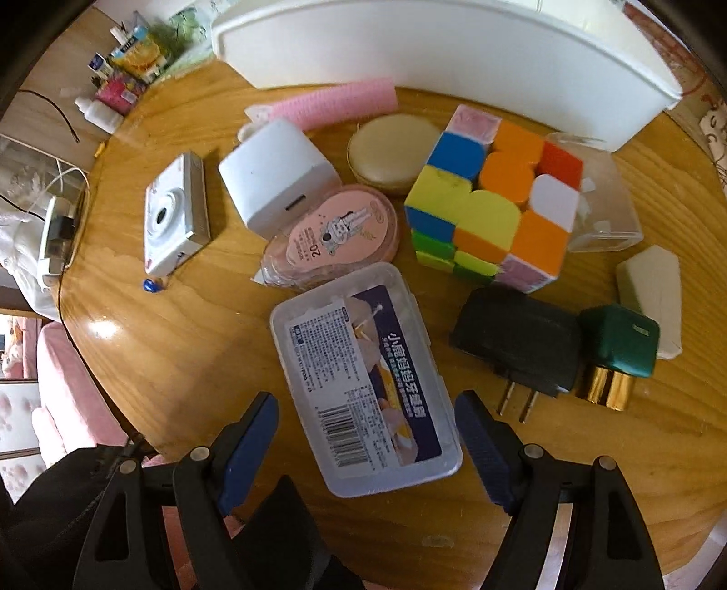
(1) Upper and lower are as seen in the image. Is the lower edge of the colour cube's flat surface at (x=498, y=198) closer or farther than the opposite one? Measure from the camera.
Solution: Closer.
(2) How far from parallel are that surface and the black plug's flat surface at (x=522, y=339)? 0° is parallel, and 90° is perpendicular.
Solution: 4 degrees.
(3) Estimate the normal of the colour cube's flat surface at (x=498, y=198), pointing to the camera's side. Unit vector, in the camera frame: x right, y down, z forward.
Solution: x=-0.23, y=-0.14, z=-0.96
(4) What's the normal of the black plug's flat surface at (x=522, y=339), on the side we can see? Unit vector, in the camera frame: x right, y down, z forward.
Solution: x=-0.26, y=-0.20, z=-0.94
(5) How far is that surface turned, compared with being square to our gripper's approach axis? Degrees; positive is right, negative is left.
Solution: -16
